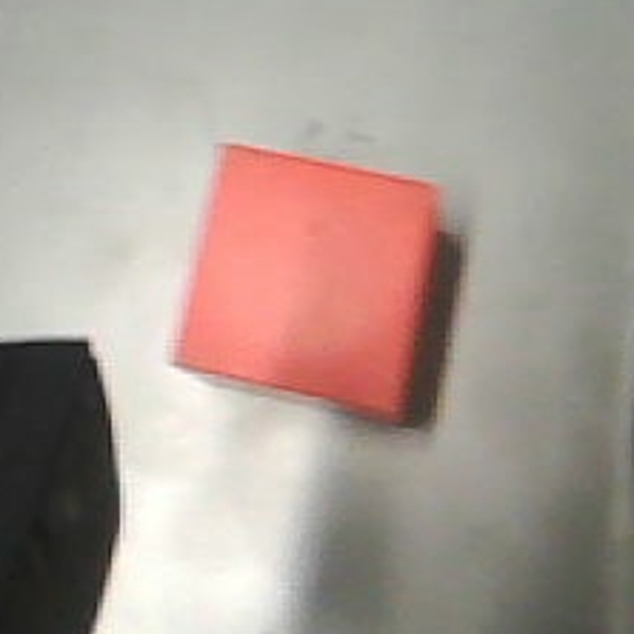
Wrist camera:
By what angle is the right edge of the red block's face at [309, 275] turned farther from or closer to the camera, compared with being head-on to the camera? 5 deg closer to the camera.
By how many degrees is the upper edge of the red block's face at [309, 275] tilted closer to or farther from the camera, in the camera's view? 10 deg farther from the camera.
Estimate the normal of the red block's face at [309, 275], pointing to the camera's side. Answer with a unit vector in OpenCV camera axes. (-0.08, -0.14, -0.99)
